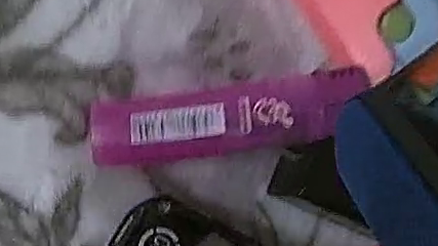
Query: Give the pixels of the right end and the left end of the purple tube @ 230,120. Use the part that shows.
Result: 370,93 and 89,140
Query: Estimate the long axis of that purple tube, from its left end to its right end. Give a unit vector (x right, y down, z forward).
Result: (0.99, -0.15, -0.03)
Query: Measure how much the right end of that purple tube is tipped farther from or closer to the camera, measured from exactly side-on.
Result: 0 deg.
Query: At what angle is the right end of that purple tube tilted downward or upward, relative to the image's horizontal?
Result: Up by 10 deg.
